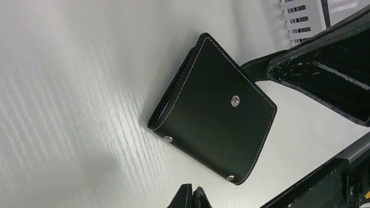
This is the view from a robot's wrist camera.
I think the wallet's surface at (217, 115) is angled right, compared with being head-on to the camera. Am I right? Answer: yes
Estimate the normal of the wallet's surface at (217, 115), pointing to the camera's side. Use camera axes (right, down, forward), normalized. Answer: [0.58, 0.06, -0.81]
